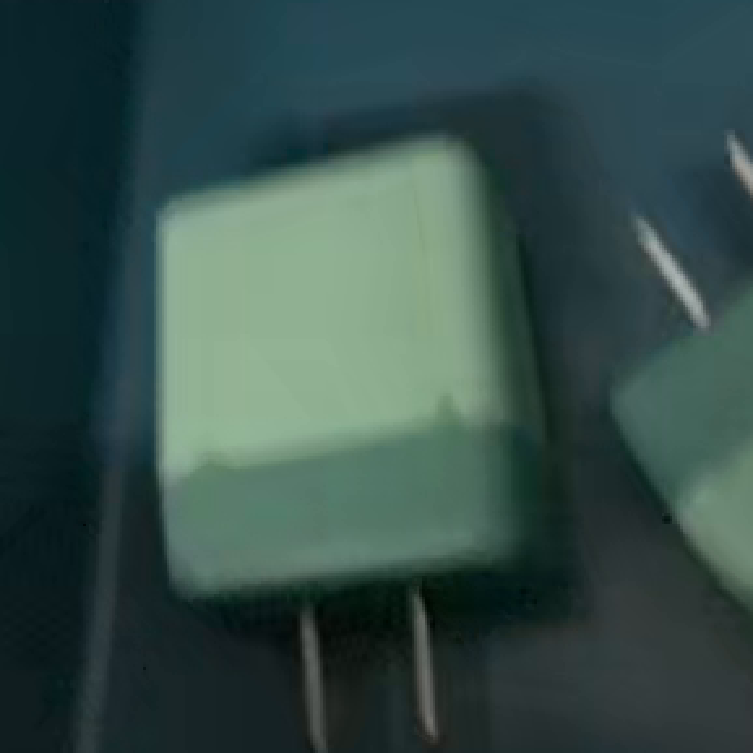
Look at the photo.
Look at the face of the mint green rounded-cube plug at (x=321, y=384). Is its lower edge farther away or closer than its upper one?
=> Closer.
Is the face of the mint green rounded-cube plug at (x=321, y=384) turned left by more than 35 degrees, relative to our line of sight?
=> No.
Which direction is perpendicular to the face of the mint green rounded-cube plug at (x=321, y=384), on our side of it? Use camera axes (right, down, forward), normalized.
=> (-0.29, -0.28, -0.91)
